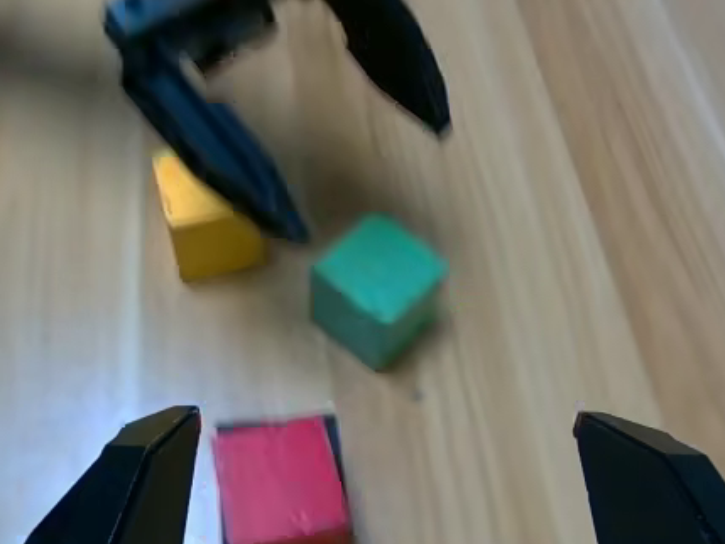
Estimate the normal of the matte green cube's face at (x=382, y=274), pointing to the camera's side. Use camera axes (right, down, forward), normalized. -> x=0.09, y=-0.59, z=-0.80
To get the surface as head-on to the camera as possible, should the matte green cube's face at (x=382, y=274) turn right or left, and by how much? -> Turn it 8 degrees left.
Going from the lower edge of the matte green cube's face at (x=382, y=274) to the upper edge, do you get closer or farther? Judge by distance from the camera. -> Farther.
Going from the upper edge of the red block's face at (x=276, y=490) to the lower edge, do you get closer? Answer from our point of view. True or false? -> True.
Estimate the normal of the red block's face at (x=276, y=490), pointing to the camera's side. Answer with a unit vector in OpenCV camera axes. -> x=0.07, y=-0.55, z=-0.83
